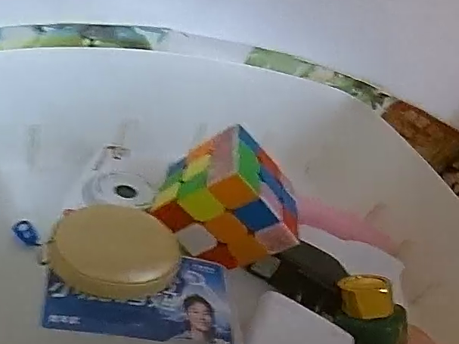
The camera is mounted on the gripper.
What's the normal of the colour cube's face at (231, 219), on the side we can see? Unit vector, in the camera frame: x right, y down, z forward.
x=-0.07, y=0.51, z=-0.86

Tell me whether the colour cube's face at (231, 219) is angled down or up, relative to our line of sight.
down

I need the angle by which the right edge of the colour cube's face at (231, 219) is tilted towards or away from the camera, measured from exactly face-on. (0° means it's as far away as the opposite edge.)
5 degrees towards

